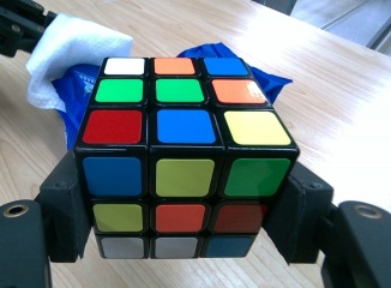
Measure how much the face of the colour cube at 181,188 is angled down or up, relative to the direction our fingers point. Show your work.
Normal (right, down, forward): (0.15, 0.59, -0.79)
Fingers: (-0.16, -0.29, 0.94)
Result: down by 19°

